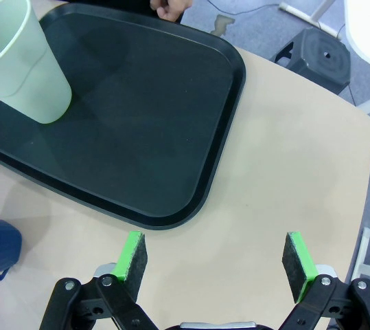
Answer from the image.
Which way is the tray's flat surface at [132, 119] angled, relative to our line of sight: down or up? Up.
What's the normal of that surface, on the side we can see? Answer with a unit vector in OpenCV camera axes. x=0.07, y=-0.14, z=-0.99
